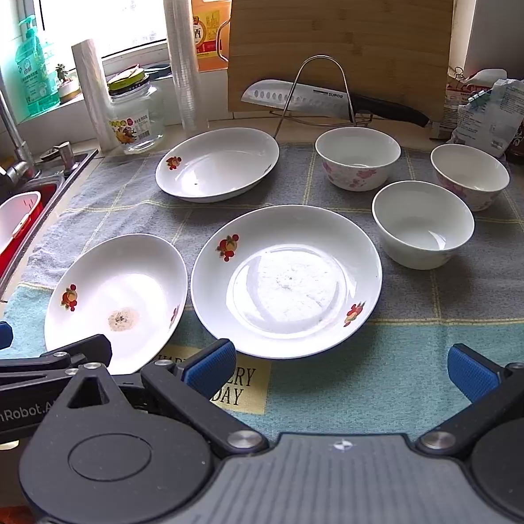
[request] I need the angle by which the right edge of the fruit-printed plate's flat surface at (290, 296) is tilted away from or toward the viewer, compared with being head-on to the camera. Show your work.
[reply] Normal (right, down, forward): (-0.17, -0.63, -0.76)
Result: 7 degrees toward.
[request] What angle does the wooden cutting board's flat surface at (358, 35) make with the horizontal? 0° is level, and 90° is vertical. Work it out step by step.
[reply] Normal (right, down, forward): (-0.21, 0.51, -0.83)
Up: (-0.14, -0.64, -0.75)
Result: 71 degrees.
